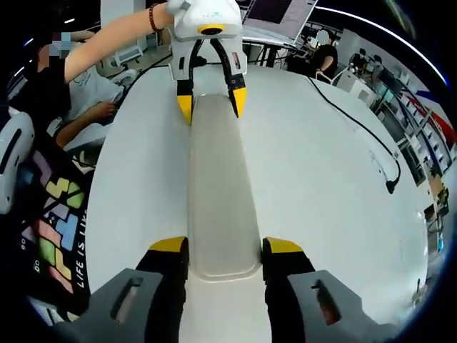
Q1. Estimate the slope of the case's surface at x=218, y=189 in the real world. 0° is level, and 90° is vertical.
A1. 3°

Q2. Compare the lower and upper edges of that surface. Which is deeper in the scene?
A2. the upper edge

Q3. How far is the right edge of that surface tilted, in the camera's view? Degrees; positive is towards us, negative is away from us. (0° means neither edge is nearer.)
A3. -1

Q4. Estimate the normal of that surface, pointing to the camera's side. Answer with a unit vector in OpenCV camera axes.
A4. [0.07, -0.53, -0.84]

